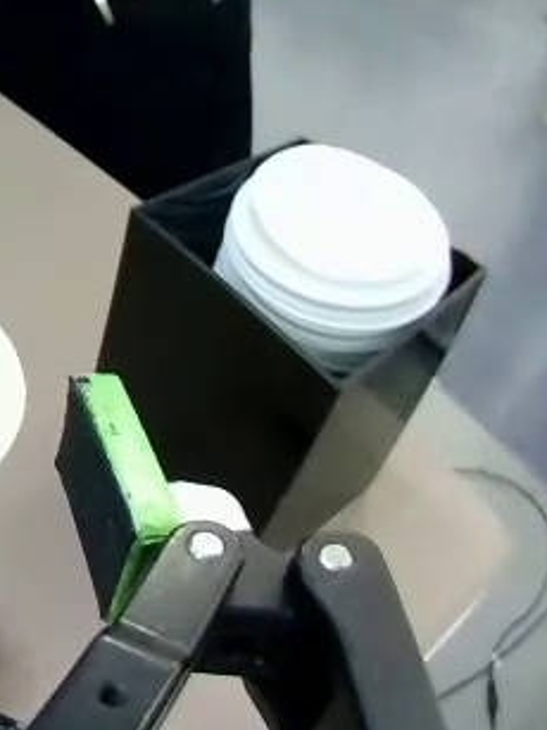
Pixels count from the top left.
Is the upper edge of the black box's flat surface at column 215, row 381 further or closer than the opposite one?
Closer.

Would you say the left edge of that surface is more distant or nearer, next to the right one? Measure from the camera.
More distant.

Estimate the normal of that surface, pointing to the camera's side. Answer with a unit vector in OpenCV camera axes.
(-0.62, 0.41, -0.67)

